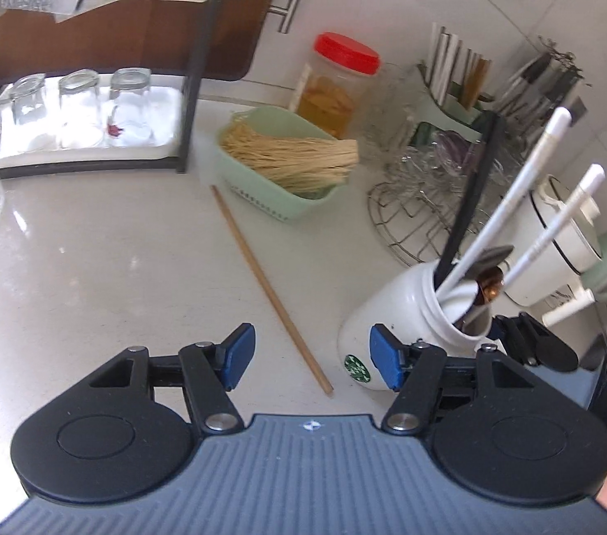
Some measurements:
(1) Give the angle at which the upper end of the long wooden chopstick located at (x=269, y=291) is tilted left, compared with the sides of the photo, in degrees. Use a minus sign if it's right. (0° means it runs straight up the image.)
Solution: 30
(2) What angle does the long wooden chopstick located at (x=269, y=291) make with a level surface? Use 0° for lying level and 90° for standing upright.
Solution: 0 deg
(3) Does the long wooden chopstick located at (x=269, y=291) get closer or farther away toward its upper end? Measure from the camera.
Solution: Farther away
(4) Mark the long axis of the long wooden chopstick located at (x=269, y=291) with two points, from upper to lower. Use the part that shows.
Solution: (x=211, y=185) and (x=332, y=395)
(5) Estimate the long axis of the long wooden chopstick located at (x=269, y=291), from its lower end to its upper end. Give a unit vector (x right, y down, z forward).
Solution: x=-0.51, y=-0.81, z=0.28
